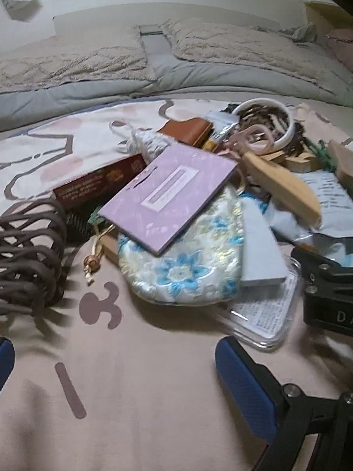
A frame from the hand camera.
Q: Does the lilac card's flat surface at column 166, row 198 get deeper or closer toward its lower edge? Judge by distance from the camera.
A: Closer
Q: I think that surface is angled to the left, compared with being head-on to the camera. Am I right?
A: Yes
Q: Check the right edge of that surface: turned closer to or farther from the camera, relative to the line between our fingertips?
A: Closer to the camera
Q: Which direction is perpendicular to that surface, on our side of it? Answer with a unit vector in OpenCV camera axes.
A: (-0.18, -0.58, -0.79)
